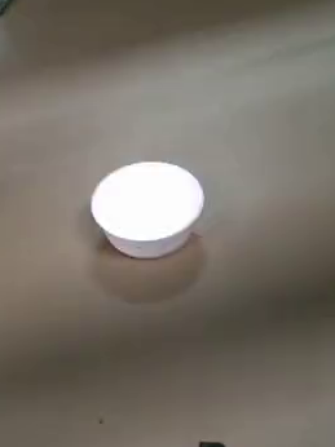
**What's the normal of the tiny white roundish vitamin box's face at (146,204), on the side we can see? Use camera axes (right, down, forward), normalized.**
[-0.05, -0.64, -0.77]

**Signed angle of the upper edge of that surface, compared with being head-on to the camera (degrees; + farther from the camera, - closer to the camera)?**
42

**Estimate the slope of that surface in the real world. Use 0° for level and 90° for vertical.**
3 degrees

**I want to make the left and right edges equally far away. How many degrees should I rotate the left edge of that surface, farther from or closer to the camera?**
Turn it closer to the camera by 7 degrees

